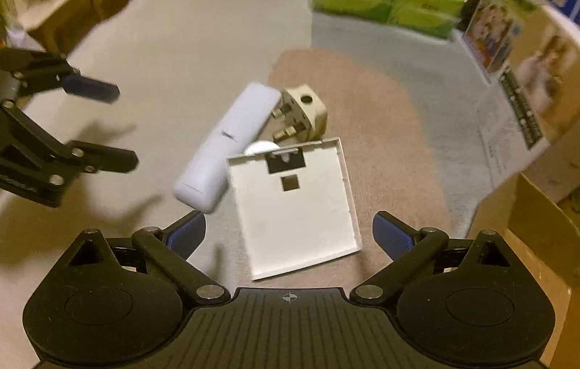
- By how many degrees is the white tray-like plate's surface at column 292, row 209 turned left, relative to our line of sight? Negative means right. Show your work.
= Normal (right, down, forward): [0.21, -0.07, -0.97]
Result: -13
